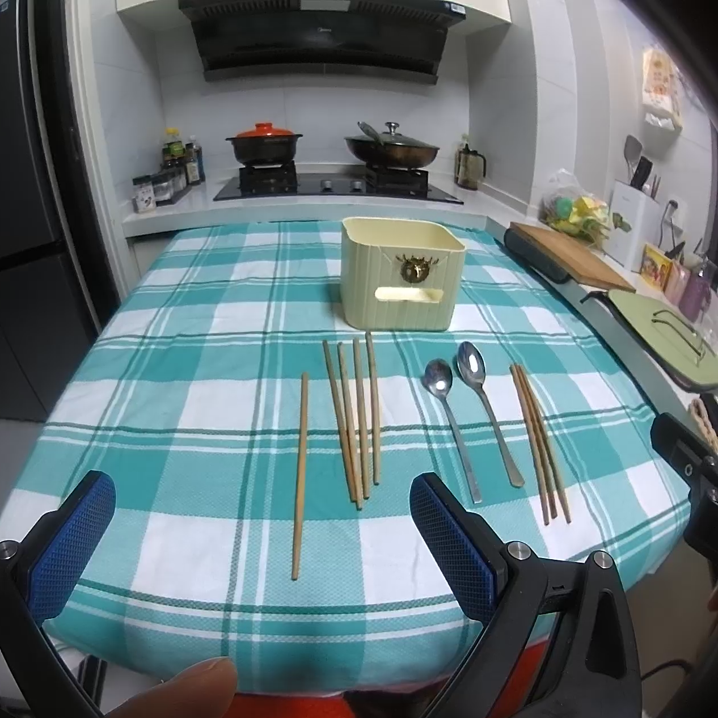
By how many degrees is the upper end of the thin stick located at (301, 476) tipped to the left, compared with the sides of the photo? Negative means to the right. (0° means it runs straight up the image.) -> -3
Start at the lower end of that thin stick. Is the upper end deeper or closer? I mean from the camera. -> deeper
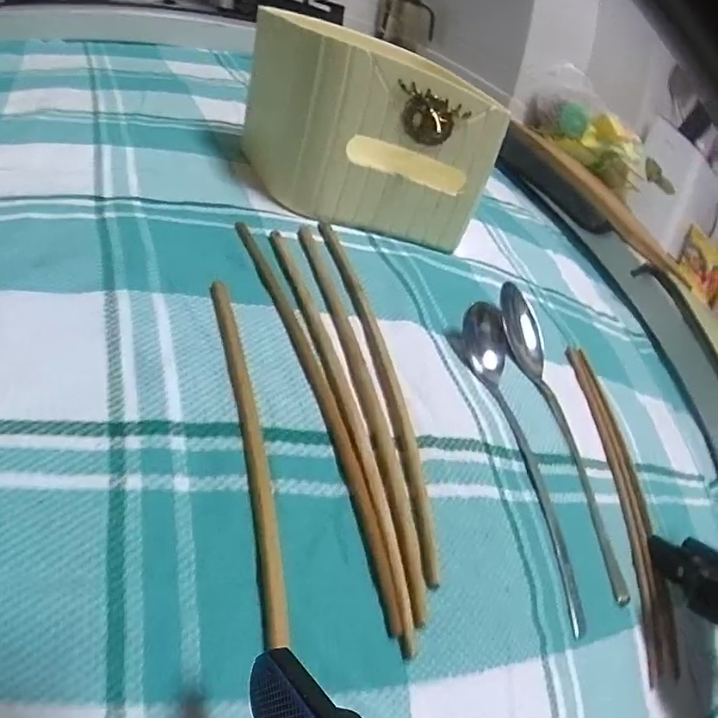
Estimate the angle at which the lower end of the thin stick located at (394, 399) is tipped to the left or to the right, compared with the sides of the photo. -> 17 degrees to the right
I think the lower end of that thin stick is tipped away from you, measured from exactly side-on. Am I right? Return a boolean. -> false
